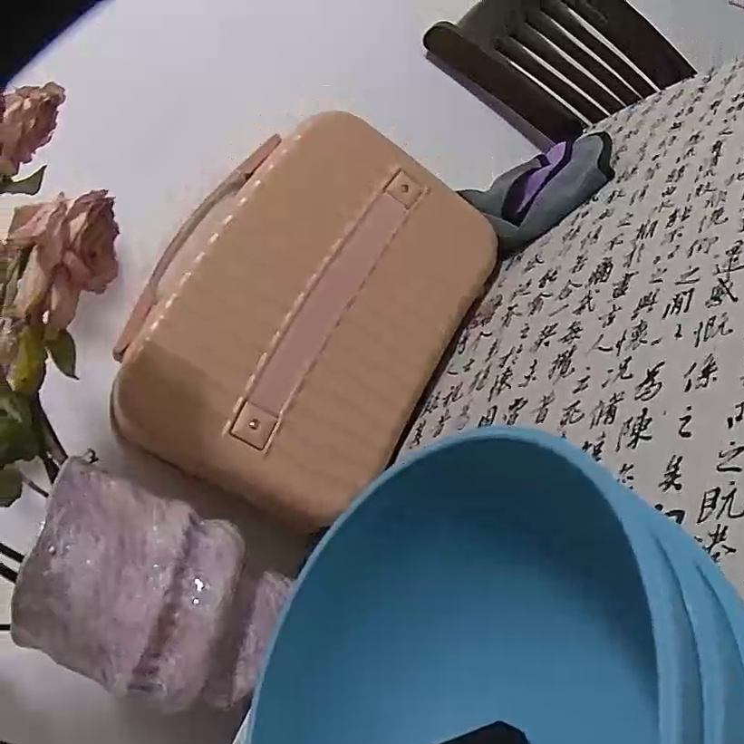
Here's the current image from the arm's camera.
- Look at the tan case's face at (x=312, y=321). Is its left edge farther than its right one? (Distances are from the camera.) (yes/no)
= No
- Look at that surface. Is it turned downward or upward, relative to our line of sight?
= Up
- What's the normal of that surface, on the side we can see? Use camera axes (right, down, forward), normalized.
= (0.41, -0.21, -0.89)
